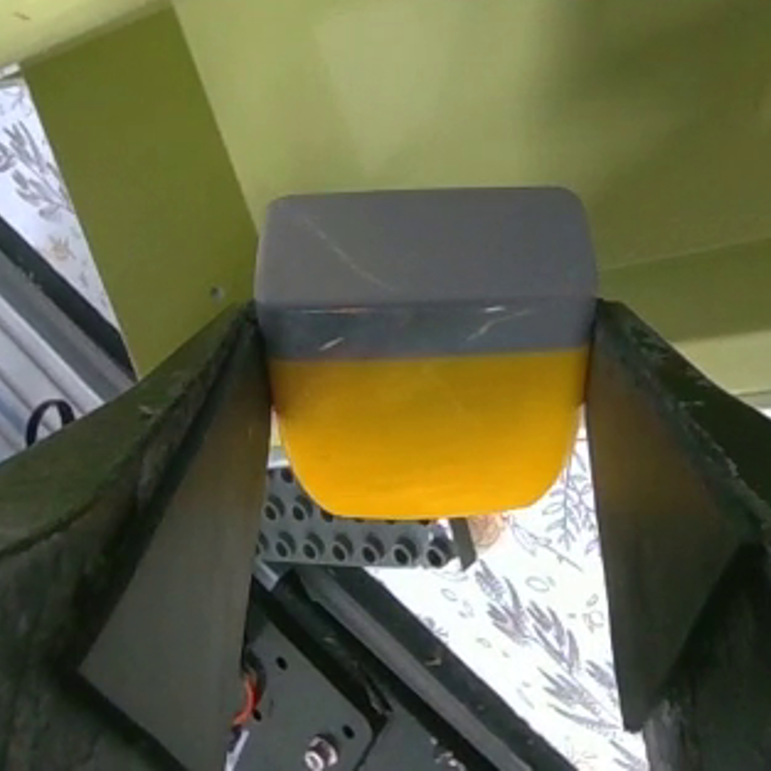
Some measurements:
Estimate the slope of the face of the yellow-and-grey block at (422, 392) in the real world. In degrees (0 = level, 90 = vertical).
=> 40 degrees
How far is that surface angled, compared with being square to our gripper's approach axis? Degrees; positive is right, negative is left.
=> 2
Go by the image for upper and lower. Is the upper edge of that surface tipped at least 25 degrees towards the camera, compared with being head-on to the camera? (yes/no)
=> yes
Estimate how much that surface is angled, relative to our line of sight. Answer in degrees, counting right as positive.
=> 2
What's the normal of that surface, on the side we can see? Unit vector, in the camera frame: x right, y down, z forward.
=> (0.00, 0.73, -0.68)
